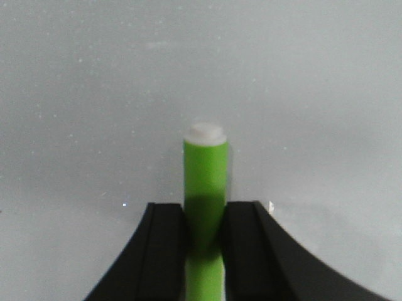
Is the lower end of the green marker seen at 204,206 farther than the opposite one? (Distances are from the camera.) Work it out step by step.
Ends: lower 205,300; upper 203,123
Axis, upper to lower (right, down, forward): [0.01, 0.93, 0.36]
Result: yes
